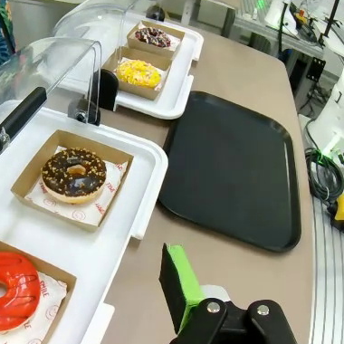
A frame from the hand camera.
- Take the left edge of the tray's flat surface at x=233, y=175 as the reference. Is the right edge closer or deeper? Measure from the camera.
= deeper
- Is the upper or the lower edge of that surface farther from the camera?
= upper
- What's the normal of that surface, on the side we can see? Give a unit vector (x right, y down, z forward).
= x=0.28, y=-0.66, z=-0.70
